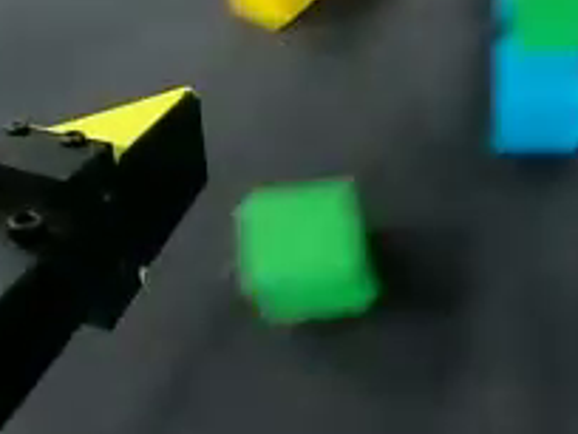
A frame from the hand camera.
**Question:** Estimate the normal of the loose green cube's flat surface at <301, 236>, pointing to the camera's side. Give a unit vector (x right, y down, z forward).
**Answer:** (-0.24, -0.51, -0.83)

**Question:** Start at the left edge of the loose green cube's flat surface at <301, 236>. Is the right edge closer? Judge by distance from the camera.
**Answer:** yes

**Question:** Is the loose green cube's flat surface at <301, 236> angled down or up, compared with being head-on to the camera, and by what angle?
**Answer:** 30 deg up

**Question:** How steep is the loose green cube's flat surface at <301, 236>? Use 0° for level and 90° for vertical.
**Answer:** 1 deg

